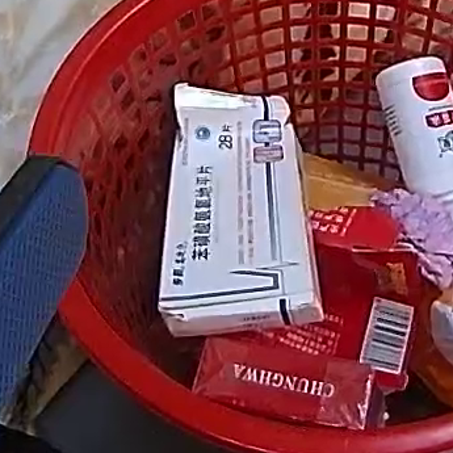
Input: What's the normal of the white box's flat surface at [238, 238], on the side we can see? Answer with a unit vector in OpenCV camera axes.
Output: x=-0.17, y=-0.78, z=-0.60
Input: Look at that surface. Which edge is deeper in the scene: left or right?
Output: the left edge
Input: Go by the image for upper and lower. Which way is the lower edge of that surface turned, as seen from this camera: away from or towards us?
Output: towards us
